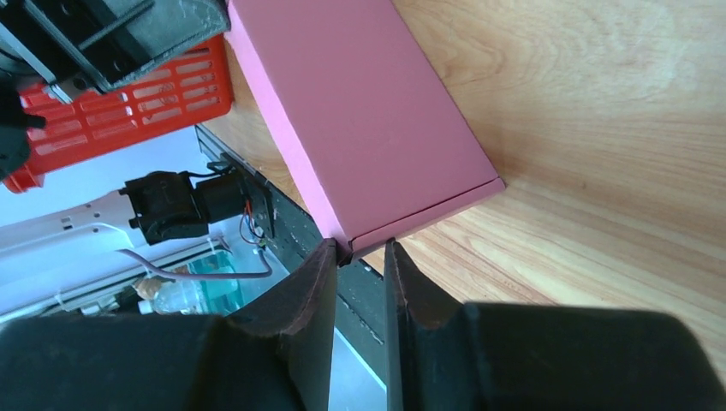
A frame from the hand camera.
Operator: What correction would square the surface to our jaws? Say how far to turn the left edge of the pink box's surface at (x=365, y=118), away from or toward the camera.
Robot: Turn it 17 degrees away from the camera
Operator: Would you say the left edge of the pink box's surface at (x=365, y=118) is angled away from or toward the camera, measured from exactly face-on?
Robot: Toward the camera
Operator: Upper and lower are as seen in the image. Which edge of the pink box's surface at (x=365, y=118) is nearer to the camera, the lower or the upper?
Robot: The lower edge
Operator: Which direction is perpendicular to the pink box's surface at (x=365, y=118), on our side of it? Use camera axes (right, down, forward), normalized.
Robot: [0.29, -0.36, -0.89]
